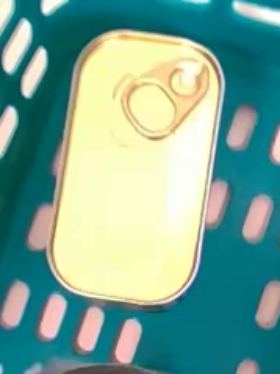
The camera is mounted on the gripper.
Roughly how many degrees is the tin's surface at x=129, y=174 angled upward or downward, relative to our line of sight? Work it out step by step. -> Normal (right, down, forward): (0.00, -0.32, -0.95)
Result: 20° up
